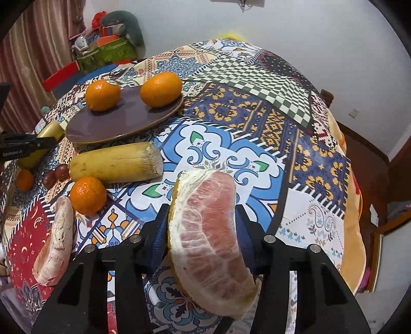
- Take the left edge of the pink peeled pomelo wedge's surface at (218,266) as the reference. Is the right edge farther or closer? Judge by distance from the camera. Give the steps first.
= Normal (right, down, forward): (0.19, -0.55, -0.81)
Result: Farther.
